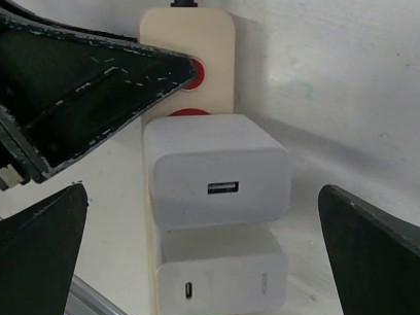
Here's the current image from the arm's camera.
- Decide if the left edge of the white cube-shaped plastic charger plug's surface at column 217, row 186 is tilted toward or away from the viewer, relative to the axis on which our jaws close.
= Toward
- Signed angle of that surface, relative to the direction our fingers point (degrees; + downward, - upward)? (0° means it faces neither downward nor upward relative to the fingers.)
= -35
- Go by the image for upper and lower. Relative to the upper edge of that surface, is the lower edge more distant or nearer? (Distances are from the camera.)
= More distant
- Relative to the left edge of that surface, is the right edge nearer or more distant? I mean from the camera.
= More distant
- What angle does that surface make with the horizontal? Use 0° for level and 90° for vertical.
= 40 deg
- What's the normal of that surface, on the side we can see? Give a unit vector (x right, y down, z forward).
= (0.16, 0.28, -0.95)
